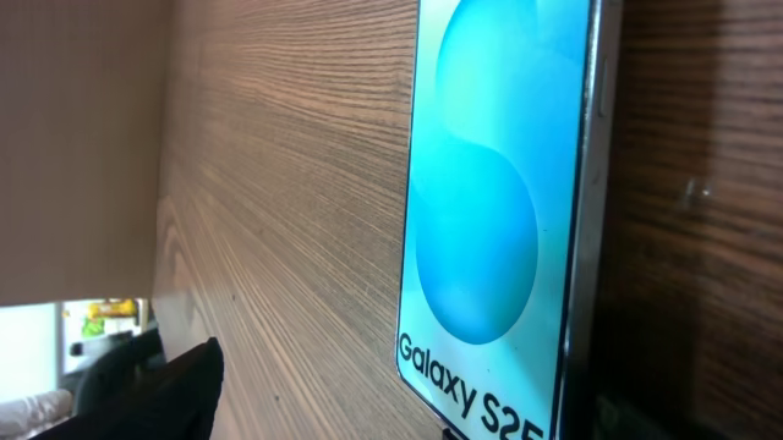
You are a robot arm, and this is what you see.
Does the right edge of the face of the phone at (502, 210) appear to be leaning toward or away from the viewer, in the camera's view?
Toward the viewer
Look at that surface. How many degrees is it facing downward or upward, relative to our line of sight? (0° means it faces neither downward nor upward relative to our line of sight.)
0°
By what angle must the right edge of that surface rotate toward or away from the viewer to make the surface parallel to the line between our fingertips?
Turn it 57° away from the viewer
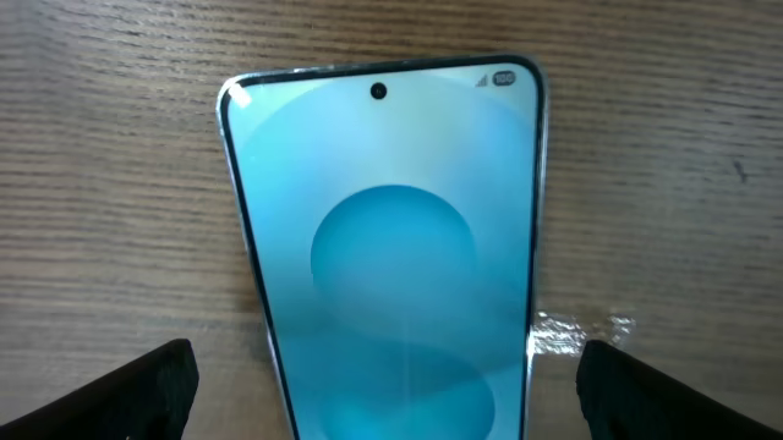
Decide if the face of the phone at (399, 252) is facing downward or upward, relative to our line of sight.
Downward
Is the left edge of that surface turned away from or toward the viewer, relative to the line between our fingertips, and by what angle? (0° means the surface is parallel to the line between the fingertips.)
1° toward the viewer
